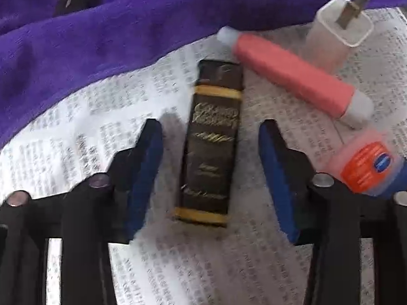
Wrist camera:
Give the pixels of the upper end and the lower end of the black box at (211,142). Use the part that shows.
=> (224,61) and (196,223)
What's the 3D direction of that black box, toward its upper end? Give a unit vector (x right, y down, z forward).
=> x=0.17, y=-0.97, z=0.17
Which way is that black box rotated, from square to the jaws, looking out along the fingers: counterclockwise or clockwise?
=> Clockwise
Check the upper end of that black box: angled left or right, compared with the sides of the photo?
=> Right
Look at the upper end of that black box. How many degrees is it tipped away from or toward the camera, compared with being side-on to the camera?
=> 13 degrees away from the camera
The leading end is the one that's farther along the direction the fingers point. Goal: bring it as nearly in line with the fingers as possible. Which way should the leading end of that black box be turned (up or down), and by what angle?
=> Turn it 45 degrees down
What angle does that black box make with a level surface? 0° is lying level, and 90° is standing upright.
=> 4 degrees
